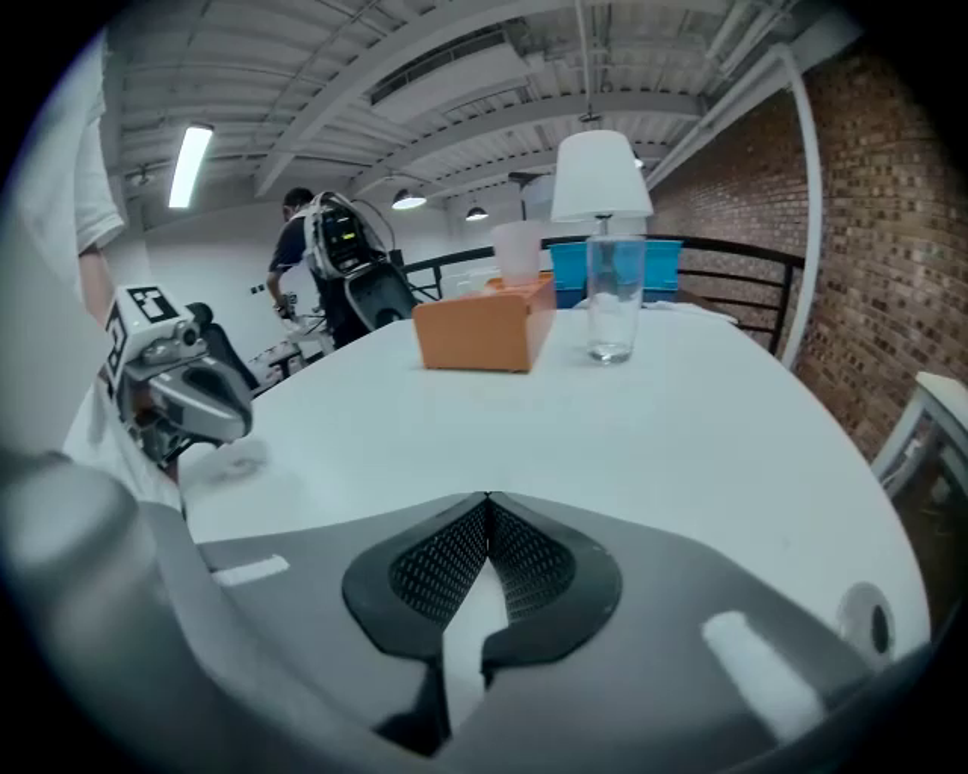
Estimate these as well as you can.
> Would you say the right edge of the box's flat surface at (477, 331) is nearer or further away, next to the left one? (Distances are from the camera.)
nearer
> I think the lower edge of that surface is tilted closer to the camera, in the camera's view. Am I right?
no
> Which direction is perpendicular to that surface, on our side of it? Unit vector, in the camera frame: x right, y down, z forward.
(-0.39, 0.47, -0.79)
